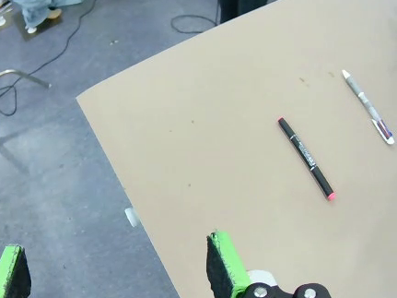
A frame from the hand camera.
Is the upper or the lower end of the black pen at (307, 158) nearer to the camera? the lower end
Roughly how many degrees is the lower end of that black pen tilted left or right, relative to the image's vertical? 33° right
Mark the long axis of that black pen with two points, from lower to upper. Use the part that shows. (332, 199) and (279, 118)
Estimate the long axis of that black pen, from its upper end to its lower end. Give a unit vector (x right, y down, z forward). (0.45, 0.78, -0.43)
